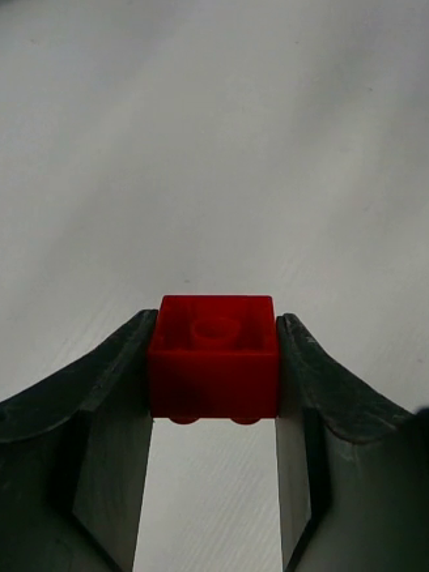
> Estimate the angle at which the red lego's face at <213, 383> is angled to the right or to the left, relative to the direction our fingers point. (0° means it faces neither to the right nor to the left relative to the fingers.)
2° to the left
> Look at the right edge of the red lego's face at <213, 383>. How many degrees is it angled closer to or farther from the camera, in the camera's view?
4° closer to the camera
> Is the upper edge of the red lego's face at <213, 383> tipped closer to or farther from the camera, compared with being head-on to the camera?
closer to the camera
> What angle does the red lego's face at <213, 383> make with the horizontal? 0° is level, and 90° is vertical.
38°
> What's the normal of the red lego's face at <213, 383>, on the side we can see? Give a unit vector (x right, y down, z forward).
x=-0.06, y=0.41, z=-0.91
